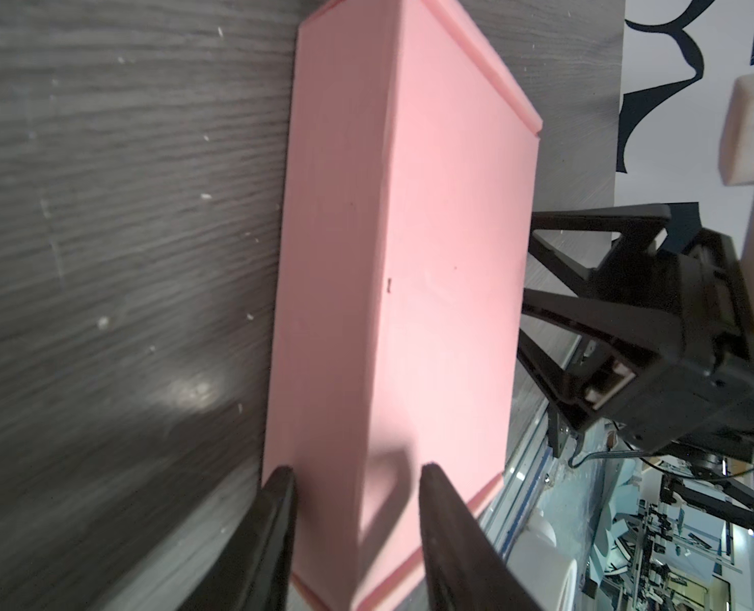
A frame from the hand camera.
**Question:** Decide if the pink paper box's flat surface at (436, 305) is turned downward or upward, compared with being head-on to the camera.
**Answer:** Down

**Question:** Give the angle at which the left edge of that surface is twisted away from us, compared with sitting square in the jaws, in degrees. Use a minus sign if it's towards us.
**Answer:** -45

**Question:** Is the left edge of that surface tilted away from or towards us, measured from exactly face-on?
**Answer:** Towards

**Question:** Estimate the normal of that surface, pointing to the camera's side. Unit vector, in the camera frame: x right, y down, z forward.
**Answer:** (0.76, 0.10, -0.65)

